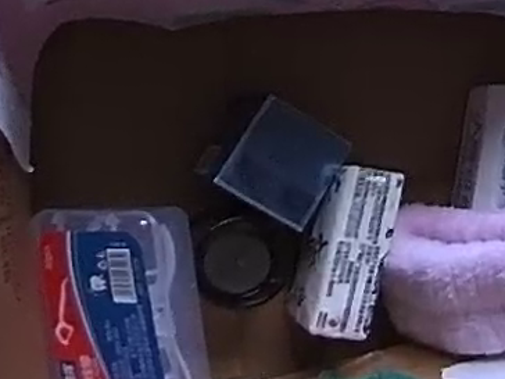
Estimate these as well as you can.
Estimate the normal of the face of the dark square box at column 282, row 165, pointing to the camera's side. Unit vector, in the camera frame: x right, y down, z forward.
(0.27, 0.03, -0.96)
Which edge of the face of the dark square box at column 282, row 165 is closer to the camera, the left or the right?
The left edge.
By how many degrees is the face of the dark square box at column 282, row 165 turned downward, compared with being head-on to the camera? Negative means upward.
0
